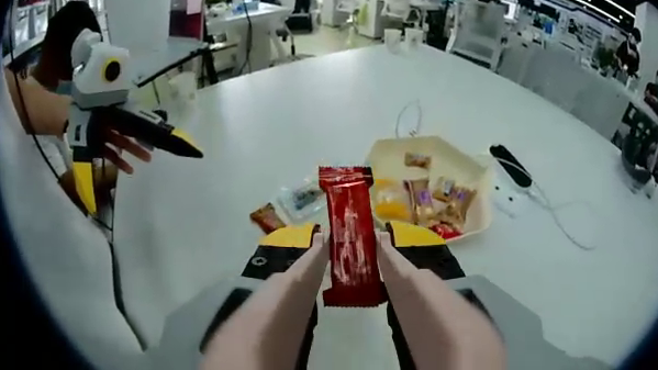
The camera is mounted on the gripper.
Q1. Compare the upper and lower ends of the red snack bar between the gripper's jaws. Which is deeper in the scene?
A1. upper

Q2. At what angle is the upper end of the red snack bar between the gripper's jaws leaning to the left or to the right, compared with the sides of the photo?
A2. 7° left

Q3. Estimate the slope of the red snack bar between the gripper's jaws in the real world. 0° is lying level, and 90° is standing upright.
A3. 3°

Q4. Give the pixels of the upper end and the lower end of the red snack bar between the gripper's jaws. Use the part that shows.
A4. x=343, y=165 and x=361, y=307

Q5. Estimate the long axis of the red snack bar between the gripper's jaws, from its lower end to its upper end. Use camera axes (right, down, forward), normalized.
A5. [-0.03, -0.75, 0.67]

